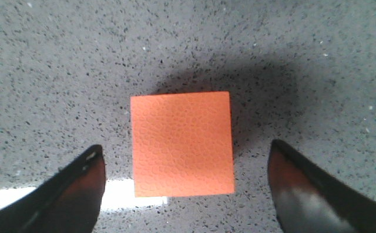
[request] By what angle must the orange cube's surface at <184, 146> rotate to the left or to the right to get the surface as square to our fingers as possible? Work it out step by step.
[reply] Normal (right, down, forward): x=0.04, y=0.02, z=-1.00
Fingers: x=0.00, y=-0.45, z=0.89
Result: Turn it left by 3 degrees.
